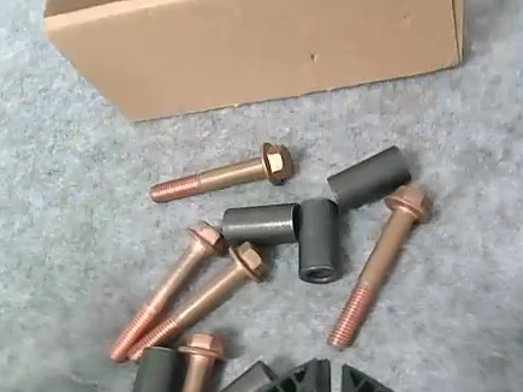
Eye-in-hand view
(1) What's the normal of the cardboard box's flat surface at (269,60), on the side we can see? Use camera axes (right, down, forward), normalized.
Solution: x=-0.08, y=0.90, z=-0.43
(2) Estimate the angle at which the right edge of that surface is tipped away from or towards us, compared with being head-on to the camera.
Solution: 8 degrees towards
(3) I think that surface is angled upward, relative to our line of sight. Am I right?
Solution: no
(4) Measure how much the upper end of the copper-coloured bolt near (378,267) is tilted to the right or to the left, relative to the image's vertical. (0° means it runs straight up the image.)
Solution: 27 degrees right
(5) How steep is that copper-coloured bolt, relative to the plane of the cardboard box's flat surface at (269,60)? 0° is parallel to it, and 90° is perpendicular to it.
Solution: 63 degrees
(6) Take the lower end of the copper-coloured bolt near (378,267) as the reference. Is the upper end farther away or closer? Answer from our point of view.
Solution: farther away
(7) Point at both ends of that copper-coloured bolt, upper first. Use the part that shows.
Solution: (419,185) and (337,348)
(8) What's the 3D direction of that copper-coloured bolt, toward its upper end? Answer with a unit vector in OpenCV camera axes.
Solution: x=0.48, y=-0.85, z=0.21
